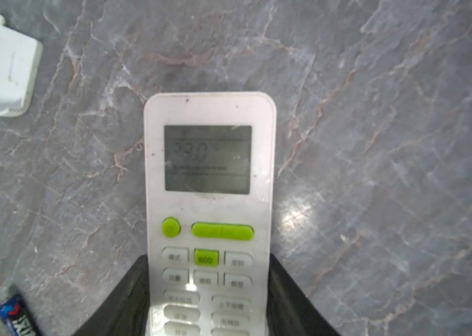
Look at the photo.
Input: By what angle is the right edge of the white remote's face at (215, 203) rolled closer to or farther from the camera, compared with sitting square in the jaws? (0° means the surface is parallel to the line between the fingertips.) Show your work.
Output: Normal (right, down, forward): [0.03, 0.14, -0.99]
Line between the fingertips: [0.99, -0.01, 0.16]
Result: closer by 8°
